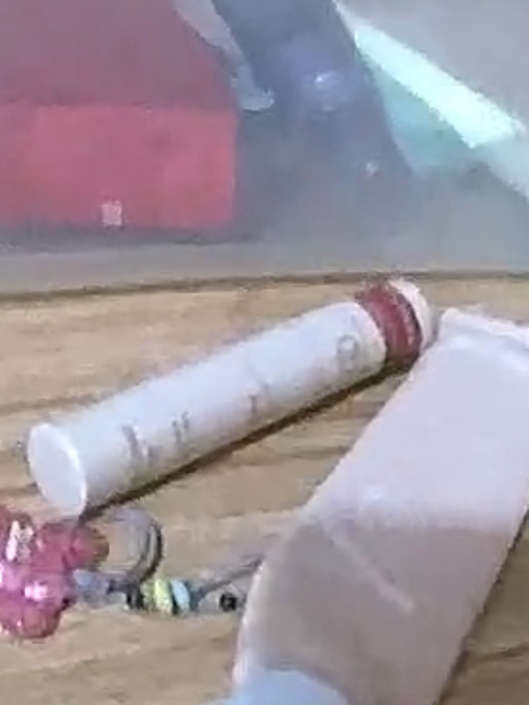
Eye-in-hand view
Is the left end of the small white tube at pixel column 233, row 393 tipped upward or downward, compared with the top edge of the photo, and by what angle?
24 deg down
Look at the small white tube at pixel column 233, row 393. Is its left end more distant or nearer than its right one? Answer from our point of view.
Nearer
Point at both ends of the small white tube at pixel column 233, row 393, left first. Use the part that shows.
column 36, row 484 and column 431, row 306
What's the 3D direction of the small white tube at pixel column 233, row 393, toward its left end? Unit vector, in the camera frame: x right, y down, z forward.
(-0.71, 0.31, -0.63)
